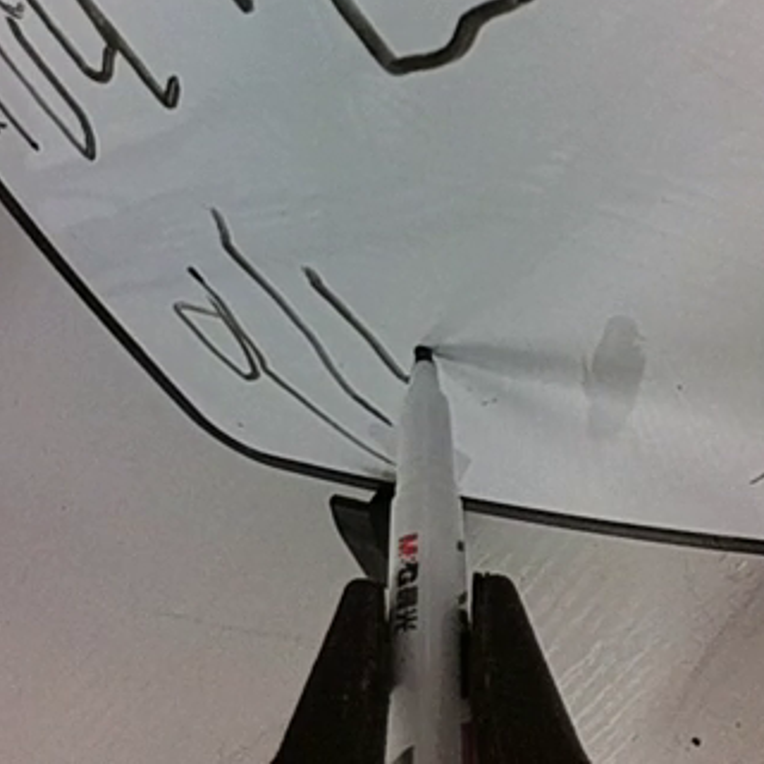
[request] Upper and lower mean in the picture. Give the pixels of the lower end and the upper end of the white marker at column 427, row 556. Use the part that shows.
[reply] column 430, row 763 and column 425, row 349
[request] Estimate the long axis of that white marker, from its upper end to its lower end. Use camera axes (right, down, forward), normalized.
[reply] x=-0.04, y=0.53, z=-0.85
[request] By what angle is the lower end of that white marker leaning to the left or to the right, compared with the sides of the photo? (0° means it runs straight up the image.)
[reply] 1° right
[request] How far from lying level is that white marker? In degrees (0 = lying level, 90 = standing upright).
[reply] 34°
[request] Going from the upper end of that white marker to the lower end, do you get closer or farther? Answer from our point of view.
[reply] closer
